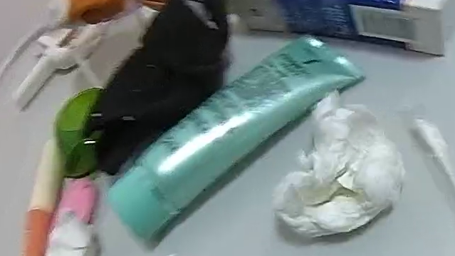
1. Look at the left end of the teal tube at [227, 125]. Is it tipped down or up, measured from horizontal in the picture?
Down.
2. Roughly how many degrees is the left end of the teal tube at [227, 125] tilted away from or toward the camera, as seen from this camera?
Toward by 6°.
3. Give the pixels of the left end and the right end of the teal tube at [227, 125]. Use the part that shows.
[123, 222] and [344, 43]
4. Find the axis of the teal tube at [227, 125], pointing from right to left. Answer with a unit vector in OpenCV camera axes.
(-0.79, 0.60, -0.10)
